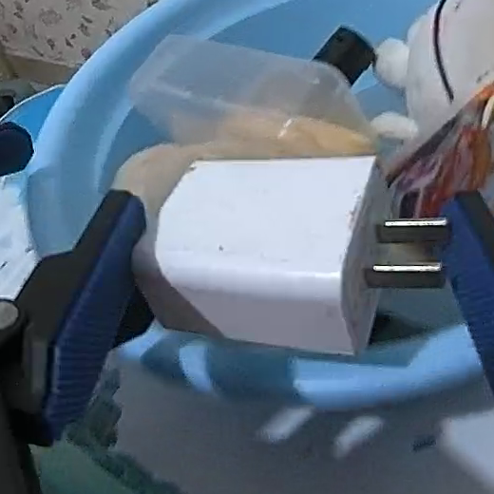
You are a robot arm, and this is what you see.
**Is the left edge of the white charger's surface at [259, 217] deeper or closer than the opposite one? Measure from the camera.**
Deeper.

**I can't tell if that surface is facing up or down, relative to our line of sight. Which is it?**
Up.

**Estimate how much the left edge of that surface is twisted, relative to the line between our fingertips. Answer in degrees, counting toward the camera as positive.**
-12

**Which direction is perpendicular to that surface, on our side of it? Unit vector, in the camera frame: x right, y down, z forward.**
[-0.26, -0.54, -0.80]

